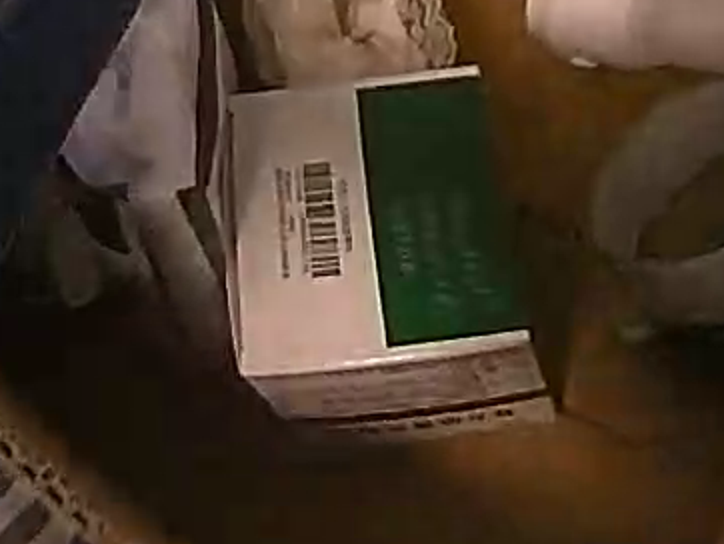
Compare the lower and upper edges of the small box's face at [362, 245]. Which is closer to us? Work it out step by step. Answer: Normal (right, down, forward): [-0.21, -0.39, -0.90]
Result: lower
